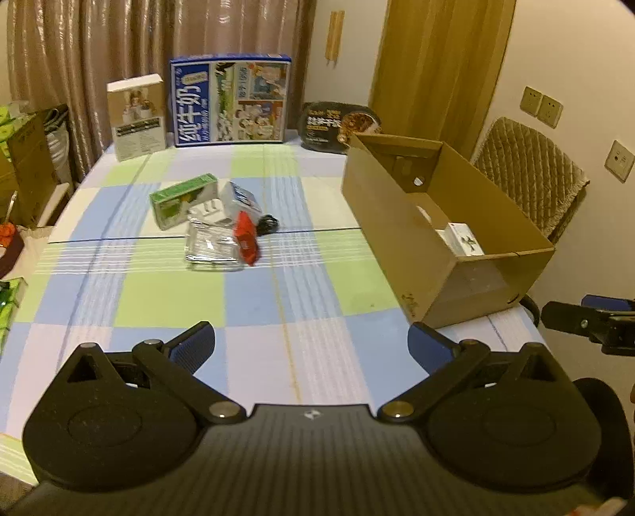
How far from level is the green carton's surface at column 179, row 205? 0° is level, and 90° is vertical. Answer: 89 degrees
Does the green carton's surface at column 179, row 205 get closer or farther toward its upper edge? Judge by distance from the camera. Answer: closer
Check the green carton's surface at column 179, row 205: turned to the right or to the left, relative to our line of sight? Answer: right
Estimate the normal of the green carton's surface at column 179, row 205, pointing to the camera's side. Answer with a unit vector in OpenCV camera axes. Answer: (0.70, 0.54, -0.46)
